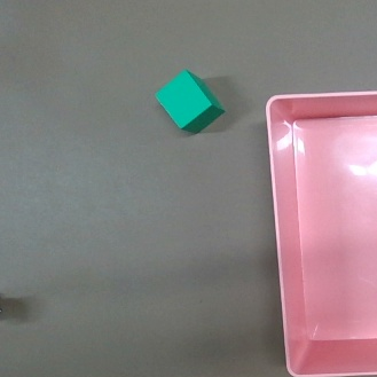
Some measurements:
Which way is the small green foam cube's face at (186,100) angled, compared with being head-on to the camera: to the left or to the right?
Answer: To the left.
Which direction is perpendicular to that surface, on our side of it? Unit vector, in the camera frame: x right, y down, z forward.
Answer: [-0.36, 0.10, -0.93]
